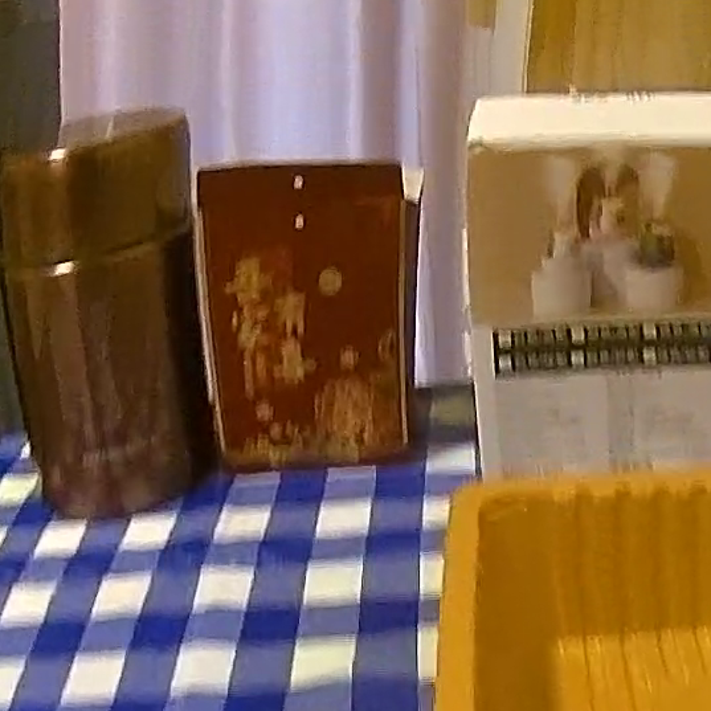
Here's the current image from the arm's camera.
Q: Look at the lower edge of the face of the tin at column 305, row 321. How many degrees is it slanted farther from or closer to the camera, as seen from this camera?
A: Farther from the camera by 21 degrees.
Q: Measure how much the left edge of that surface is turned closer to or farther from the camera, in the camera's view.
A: Farther from the camera by 8 degrees.
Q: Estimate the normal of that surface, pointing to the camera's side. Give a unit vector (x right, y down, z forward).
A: x=-0.09, y=0.38, z=-0.92
